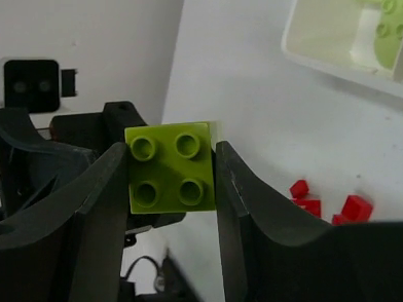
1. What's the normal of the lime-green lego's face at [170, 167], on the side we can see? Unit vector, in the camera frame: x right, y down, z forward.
[-0.10, 0.10, -0.99]
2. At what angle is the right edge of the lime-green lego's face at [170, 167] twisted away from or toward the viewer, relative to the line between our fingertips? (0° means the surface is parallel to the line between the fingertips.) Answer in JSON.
{"direction": "toward", "degrees": 7}
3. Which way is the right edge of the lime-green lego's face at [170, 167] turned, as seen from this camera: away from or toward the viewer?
Toward.
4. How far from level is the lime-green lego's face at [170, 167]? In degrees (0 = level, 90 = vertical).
60°.
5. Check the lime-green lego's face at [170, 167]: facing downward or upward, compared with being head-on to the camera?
Down.
